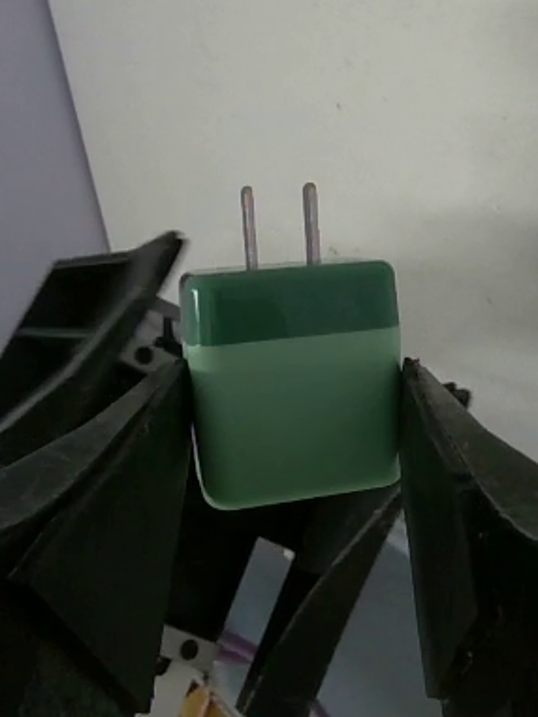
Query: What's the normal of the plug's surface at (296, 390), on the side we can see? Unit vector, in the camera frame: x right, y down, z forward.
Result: x=0.10, y=0.19, z=-0.98
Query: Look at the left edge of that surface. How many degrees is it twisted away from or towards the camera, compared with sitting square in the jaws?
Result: 10° towards the camera
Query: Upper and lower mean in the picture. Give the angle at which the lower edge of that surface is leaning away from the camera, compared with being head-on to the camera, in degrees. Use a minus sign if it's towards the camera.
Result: 13
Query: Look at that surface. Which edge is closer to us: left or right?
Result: the left edge
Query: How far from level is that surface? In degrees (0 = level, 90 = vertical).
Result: 66°
